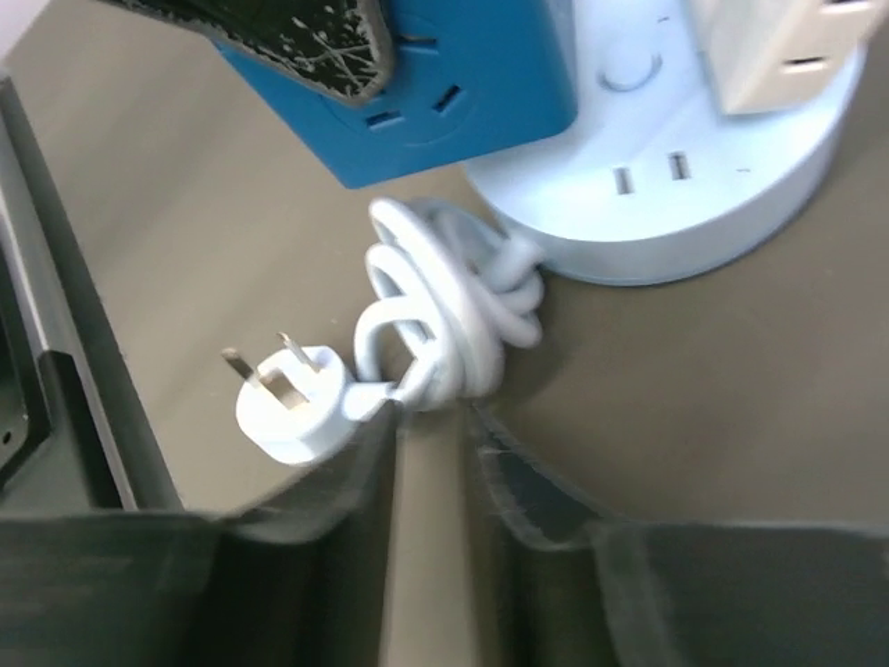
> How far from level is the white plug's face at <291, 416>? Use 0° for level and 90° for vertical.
8°
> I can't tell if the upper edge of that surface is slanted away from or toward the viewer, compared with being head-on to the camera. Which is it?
away
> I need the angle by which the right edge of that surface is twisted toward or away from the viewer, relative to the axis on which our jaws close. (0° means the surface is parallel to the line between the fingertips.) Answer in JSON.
{"direction": "toward", "degrees": 20}
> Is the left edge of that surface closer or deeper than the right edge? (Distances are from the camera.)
deeper
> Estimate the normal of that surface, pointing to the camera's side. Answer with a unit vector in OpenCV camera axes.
x=-0.32, y=-0.37, z=-0.87
